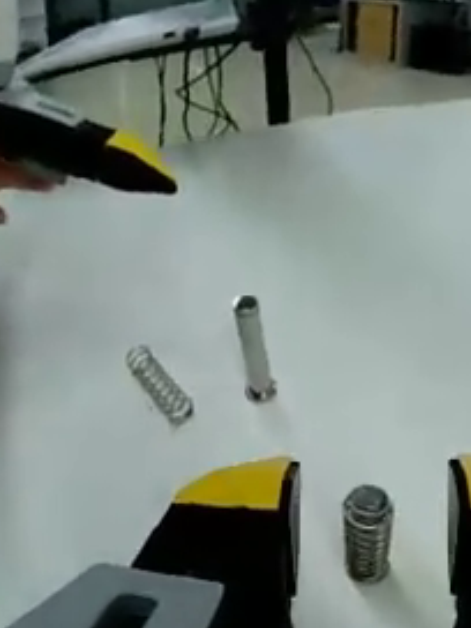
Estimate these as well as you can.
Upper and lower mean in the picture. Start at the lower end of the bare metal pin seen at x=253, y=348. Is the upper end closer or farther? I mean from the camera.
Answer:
closer
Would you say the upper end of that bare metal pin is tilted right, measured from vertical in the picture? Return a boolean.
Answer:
false
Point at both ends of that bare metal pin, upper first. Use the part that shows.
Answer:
x=244, y=296 and x=263, y=401
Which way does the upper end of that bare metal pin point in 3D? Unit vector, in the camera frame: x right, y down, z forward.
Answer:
x=-0.14, y=-0.76, z=-0.63
